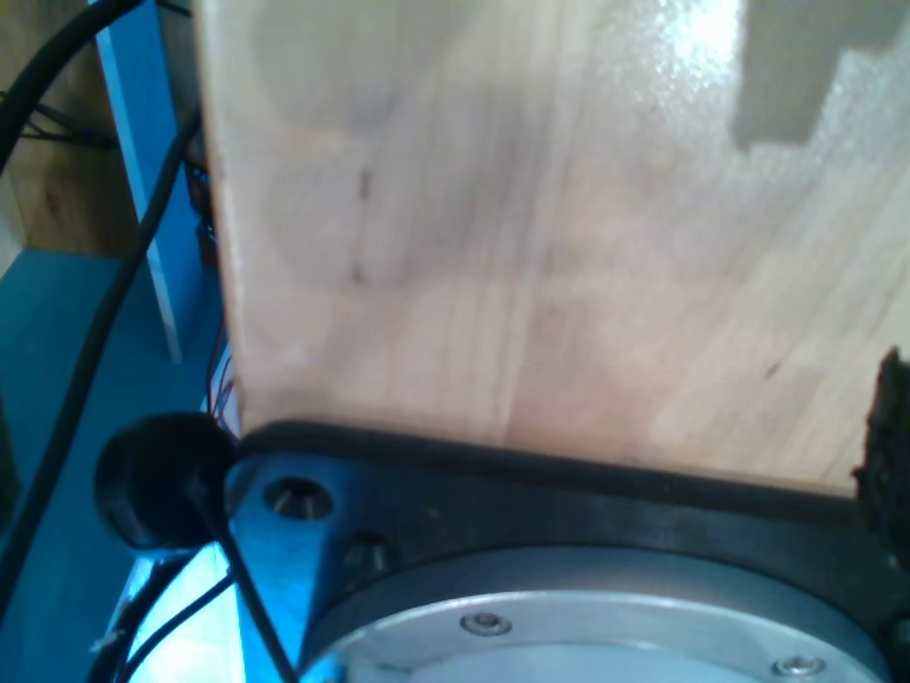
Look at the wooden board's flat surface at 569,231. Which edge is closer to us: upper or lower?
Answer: Upper.
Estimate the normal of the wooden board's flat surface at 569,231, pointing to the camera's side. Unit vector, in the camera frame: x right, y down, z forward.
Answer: [-0.08, 0.68, -0.73]
